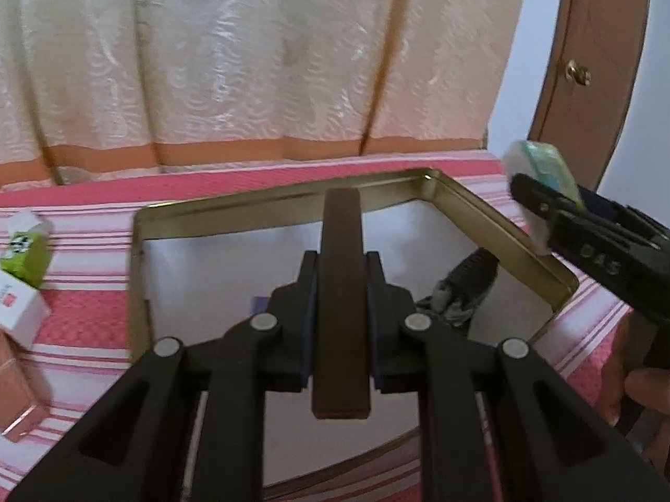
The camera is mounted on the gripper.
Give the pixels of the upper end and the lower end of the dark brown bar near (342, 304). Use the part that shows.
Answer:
(344, 188) and (340, 419)
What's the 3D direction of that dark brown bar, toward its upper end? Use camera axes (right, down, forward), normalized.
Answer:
[0.03, -0.79, 0.61]
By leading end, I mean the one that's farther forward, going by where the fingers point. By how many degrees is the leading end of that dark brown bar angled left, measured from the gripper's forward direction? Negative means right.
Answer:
-2
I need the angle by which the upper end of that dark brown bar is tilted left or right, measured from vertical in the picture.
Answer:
right by 1°
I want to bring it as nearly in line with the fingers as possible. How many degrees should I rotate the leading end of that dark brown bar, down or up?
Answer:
turn it down by 25°
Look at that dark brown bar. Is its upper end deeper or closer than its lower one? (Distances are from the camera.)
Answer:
deeper
